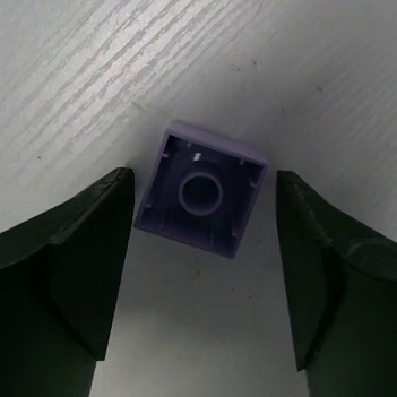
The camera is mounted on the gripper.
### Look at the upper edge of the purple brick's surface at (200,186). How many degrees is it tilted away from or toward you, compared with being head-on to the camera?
Toward me by 16 degrees.

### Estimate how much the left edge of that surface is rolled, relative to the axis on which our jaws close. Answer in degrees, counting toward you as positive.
1

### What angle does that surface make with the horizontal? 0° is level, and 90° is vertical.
1 degree.

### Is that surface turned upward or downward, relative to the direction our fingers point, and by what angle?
Upward by 42 degrees.

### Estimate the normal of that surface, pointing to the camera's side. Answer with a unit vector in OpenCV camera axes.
[-0.04, 0.29, -0.95]

